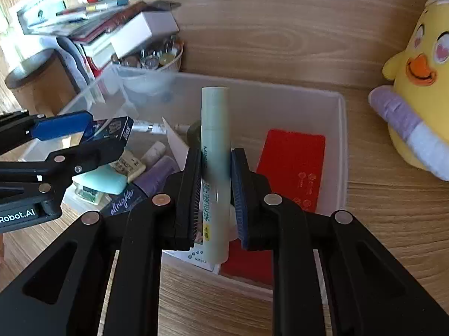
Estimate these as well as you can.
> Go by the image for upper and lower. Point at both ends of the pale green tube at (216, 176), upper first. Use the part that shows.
(217, 87) and (214, 264)
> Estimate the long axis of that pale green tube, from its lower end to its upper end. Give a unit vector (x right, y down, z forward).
(0.01, -0.99, -0.16)
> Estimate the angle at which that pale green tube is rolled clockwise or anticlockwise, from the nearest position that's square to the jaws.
clockwise by 1 deg
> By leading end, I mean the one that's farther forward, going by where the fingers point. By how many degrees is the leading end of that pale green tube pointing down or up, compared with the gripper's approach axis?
up by 68 deg
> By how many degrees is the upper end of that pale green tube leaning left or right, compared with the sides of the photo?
right by 1 deg
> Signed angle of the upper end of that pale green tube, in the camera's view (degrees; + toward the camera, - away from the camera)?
13
